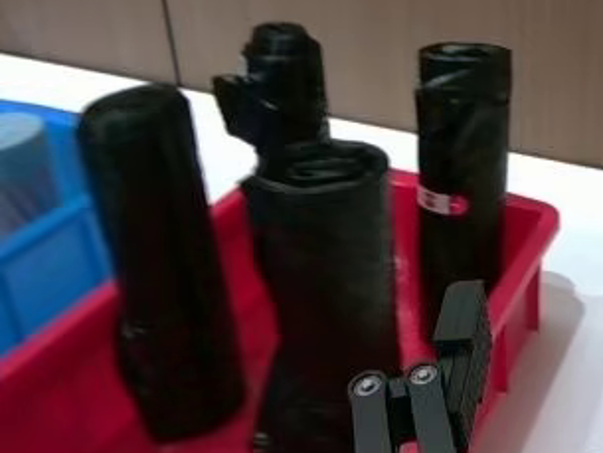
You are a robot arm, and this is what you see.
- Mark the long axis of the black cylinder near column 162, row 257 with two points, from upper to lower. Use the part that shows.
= column 126, row 89 and column 201, row 433
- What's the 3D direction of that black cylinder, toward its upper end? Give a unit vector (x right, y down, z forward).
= [-0.15, -0.85, -0.51]
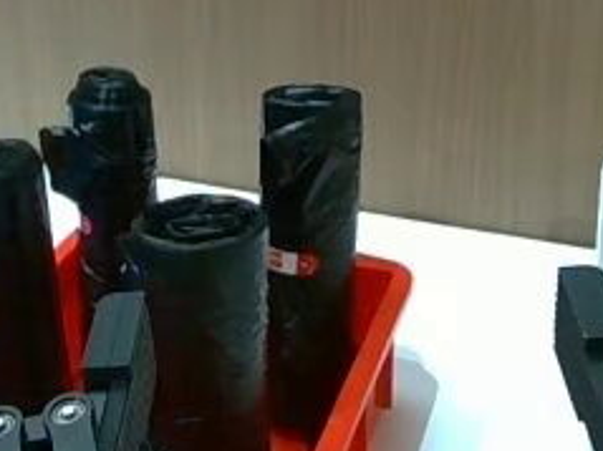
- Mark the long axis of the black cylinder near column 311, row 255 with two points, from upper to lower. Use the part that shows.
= column 317, row 86 and column 304, row 439
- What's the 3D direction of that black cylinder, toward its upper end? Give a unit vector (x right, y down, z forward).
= [0.03, -0.91, -0.42]
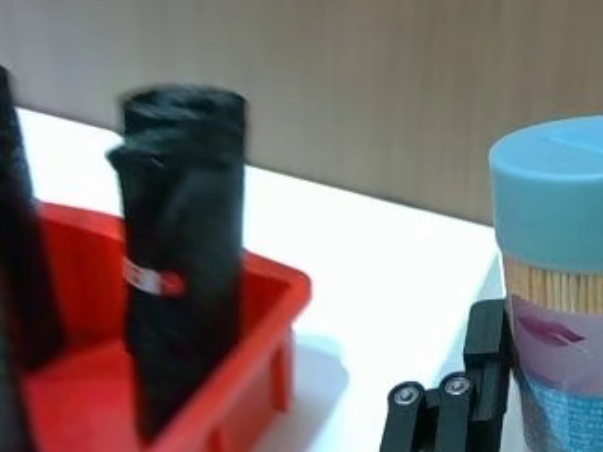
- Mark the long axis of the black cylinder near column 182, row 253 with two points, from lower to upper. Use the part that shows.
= column 180, row 434 and column 185, row 86
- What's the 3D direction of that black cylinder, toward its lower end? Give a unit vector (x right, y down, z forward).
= [-0.04, 0.86, 0.52]
